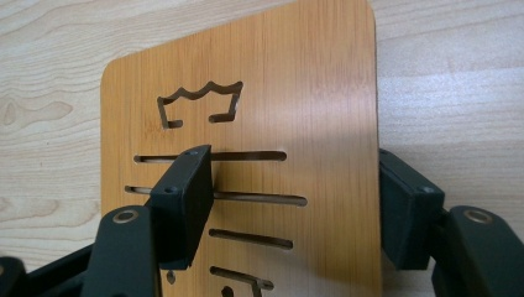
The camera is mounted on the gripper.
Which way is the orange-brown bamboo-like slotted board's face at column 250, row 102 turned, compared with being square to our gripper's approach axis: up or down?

up

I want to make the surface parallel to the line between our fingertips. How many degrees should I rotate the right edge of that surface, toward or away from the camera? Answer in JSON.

{"turn": "away", "degrees": 25}

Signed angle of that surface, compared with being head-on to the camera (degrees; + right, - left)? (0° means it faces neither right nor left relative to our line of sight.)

-27

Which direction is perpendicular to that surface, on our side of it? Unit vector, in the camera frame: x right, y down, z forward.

x=-0.41, y=-0.02, z=-0.91

